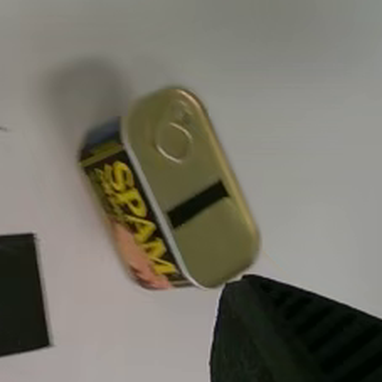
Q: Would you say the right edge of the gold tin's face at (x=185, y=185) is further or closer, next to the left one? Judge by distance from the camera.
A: Further
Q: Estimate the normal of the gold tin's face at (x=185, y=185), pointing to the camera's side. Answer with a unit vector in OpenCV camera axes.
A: [0.53, -0.16, -0.84]
